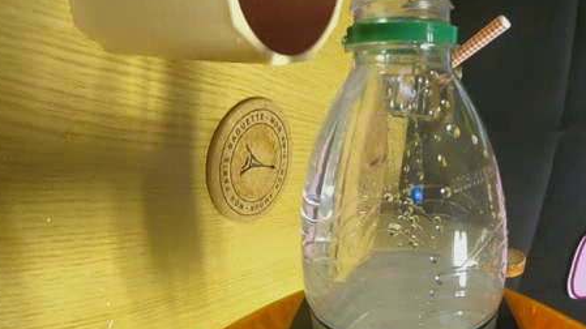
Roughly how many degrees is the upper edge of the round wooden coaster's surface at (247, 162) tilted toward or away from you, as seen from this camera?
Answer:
4° toward
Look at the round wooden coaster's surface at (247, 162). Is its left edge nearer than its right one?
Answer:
yes
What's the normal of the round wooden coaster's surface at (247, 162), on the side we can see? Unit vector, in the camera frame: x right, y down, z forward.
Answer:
x=0.82, y=0.04, z=-0.58
